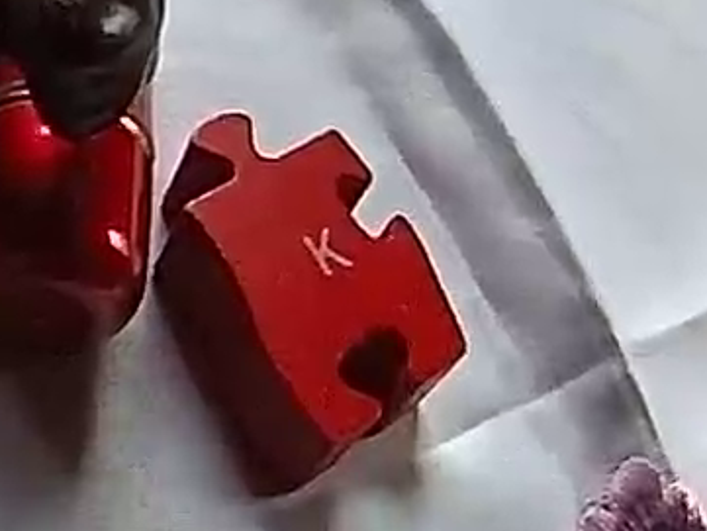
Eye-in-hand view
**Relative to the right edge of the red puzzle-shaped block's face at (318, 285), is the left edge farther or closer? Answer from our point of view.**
Closer.

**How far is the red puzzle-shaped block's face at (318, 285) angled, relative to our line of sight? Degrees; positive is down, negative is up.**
-35

